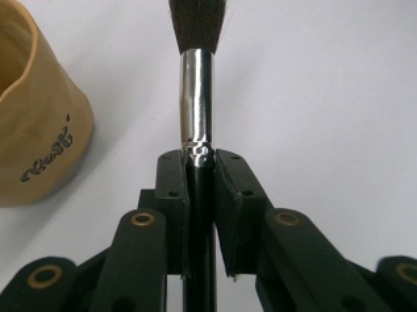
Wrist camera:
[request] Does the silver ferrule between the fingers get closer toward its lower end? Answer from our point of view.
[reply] yep
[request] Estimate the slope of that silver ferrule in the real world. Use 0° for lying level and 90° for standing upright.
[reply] 10 degrees
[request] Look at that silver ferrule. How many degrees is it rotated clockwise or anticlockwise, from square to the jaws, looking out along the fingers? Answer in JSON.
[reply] {"direction": "clockwise", "degrees": 1}
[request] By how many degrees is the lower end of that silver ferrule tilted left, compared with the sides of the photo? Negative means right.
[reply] 0
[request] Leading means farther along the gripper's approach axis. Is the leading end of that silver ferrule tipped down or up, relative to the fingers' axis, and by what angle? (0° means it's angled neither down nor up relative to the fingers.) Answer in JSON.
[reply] {"direction": "up", "degrees": 65}
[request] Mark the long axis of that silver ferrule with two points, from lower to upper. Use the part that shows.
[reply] 196,166 and 196,49
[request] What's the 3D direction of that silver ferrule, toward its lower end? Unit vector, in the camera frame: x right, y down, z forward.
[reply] x=0.01, y=0.99, z=-0.14
